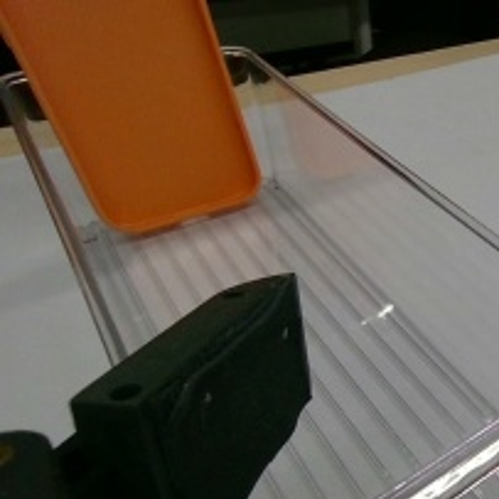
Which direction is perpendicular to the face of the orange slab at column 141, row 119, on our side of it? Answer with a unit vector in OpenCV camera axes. x=0.24, y=0.25, z=-0.94
